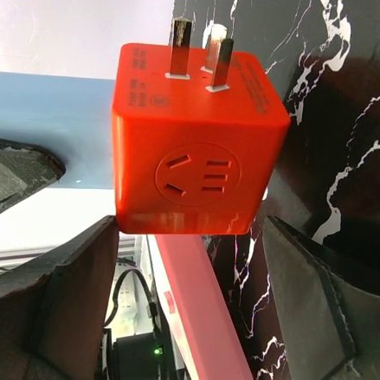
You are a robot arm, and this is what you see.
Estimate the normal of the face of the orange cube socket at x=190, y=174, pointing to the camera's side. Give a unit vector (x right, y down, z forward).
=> [0.09, 0.68, -0.73]
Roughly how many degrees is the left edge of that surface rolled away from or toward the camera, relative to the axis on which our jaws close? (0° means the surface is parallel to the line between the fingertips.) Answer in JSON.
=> {"direction": "toward", "degrees": 5}
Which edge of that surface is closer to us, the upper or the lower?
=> Upper
